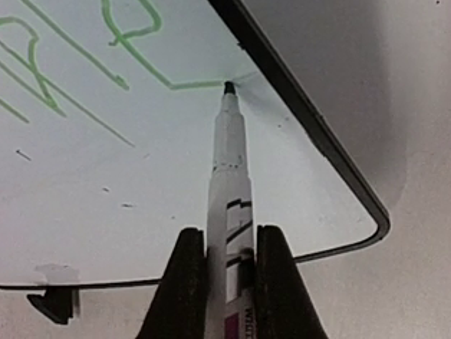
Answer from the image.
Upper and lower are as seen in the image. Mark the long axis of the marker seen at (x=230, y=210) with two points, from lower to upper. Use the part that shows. (x=231, y=338) and (x=230, y=82)
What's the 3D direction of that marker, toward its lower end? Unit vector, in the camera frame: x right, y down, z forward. x=-0.01, y=0.68, z=-0.73
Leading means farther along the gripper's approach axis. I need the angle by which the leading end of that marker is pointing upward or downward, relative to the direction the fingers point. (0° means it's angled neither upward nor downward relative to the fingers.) Downward by 4°.
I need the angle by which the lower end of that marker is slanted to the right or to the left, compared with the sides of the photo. 0°.
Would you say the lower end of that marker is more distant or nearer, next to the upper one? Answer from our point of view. Nearer.
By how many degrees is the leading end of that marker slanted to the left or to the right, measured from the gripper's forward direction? 0°.
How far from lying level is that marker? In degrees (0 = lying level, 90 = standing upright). 32°.
